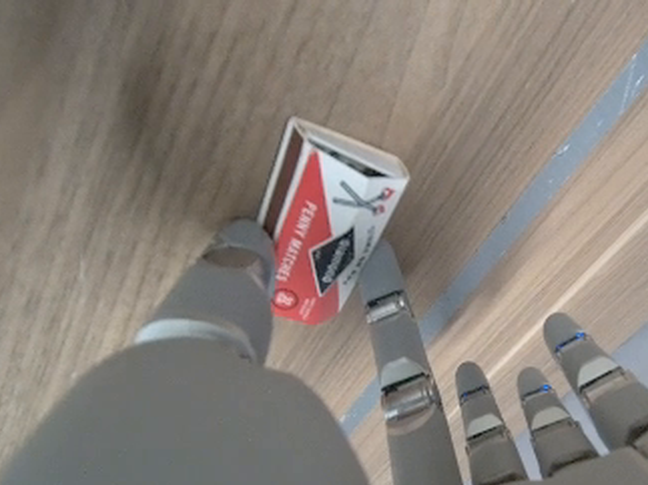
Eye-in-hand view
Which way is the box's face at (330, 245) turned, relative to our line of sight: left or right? Right
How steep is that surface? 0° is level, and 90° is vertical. 6°
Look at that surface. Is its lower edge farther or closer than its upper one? Farther
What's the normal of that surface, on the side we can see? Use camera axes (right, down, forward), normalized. (0.29, 0.57, -0.77)
